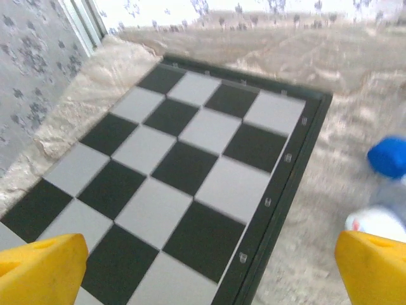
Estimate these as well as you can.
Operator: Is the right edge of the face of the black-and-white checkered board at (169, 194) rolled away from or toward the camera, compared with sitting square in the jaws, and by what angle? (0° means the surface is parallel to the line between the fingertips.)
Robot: 6° toward the camera
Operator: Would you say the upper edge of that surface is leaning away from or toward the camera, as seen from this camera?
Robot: away from the camera
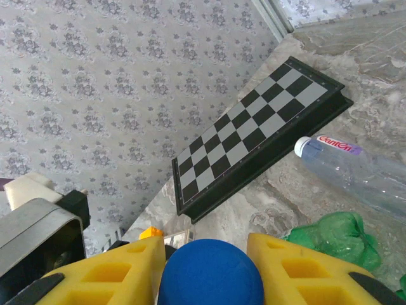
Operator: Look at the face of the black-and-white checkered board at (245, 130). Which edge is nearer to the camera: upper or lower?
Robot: the lower edge
